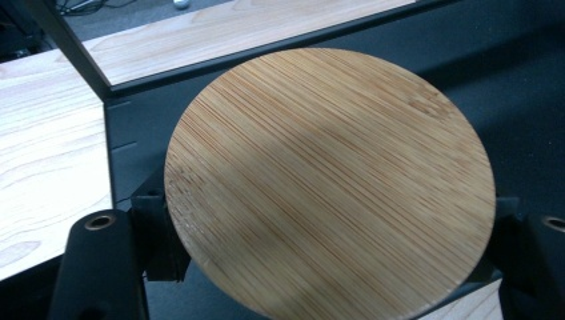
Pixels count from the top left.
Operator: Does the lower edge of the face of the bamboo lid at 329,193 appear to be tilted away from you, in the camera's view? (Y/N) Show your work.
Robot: Normal (right, down, forward): [-0.03, -0.43, -0.90]
Result: N
